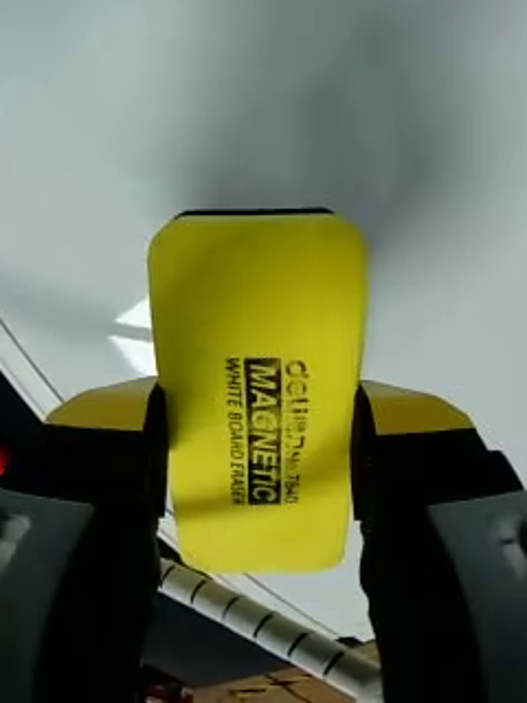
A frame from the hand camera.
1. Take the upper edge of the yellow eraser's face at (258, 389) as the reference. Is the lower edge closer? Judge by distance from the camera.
no
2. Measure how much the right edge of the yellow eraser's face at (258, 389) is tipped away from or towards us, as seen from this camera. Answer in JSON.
{"direction": "towards", "degrees": 2}
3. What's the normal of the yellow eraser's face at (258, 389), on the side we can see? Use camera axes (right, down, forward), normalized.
(-0.01, 0.36, -0.93)
